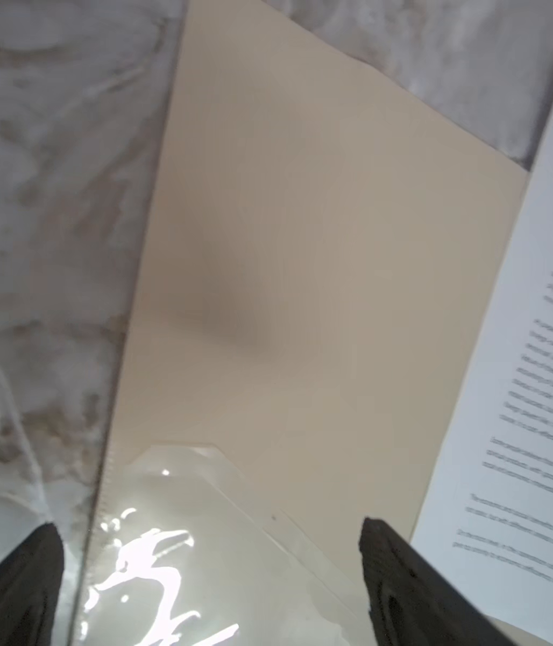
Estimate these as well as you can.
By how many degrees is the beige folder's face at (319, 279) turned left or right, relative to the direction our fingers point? 22 degrees right
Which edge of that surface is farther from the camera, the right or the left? right
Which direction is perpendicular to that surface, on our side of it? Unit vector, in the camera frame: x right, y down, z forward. x=0.52, y=0.07, z=-0.85
